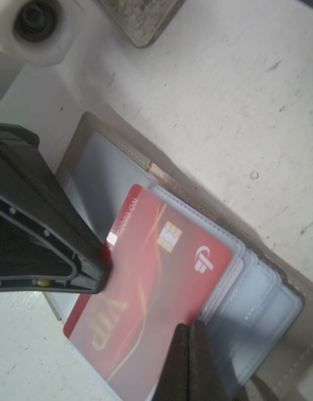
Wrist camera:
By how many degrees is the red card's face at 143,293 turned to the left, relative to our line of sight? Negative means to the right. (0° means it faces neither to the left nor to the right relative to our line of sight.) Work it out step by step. Normal (right, down, forward): [-0.48, -0.09, -0.87]
Result: 33
